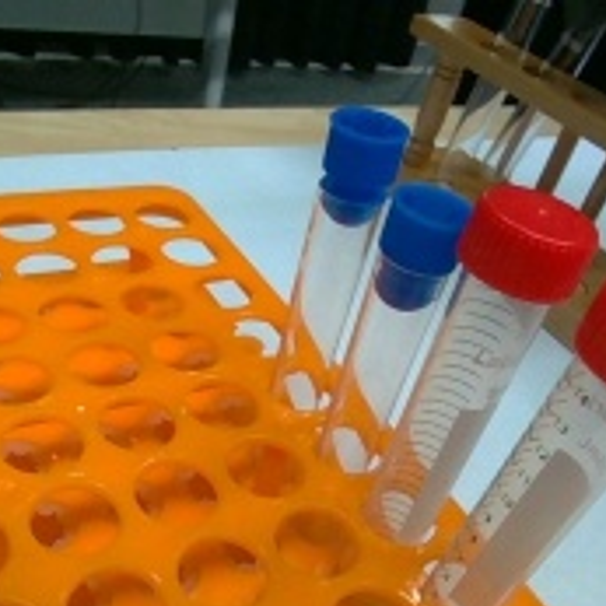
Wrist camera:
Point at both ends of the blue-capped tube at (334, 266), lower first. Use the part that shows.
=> (295, 409) and (376, 110)
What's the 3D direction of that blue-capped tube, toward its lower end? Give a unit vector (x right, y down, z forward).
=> x=-0.19, y=0.77, z=0.61
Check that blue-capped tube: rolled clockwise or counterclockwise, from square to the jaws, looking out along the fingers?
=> clockwise
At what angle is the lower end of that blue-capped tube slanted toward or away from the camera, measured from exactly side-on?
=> 36° away from the camera
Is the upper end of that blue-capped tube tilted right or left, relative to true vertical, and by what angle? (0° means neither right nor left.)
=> 1° left
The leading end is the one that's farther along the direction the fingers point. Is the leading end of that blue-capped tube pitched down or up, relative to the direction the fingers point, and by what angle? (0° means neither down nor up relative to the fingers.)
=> 60° down
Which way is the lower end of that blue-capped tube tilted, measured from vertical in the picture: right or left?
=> left
